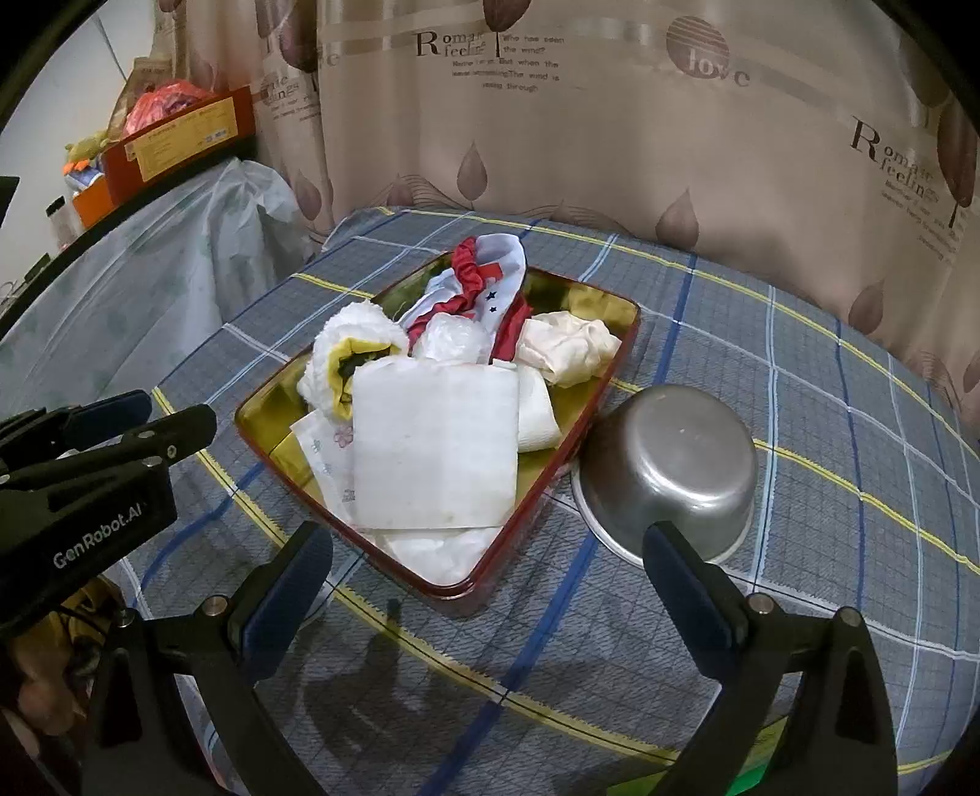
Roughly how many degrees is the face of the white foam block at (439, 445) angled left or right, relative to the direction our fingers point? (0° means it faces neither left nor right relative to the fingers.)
10 deg right
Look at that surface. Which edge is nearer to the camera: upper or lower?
The upper edge
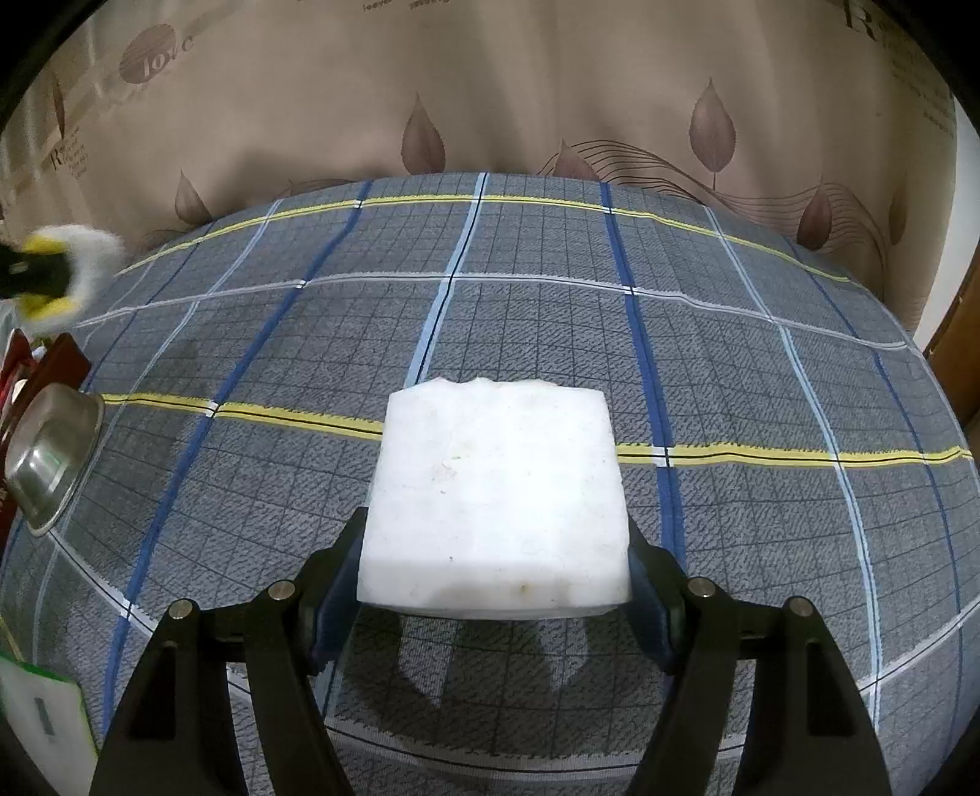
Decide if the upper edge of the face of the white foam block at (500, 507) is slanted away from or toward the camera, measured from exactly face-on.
Away from the camera
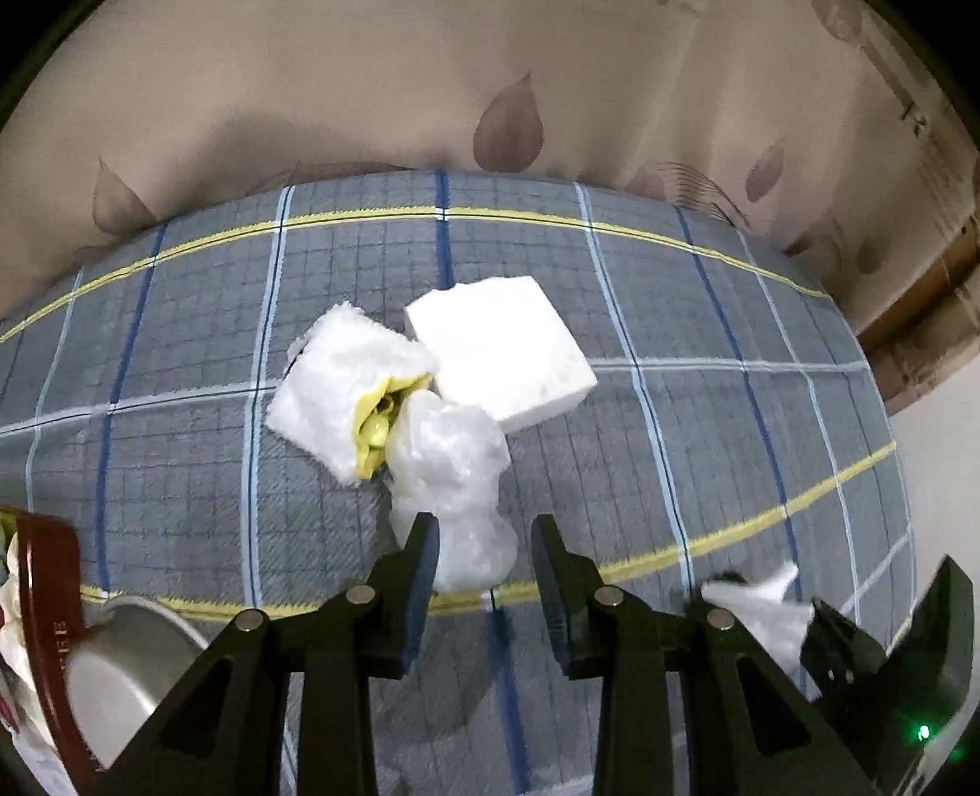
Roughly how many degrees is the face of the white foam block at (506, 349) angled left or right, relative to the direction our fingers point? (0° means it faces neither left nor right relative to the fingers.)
12 deg right
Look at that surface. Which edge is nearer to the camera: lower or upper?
The lower edge
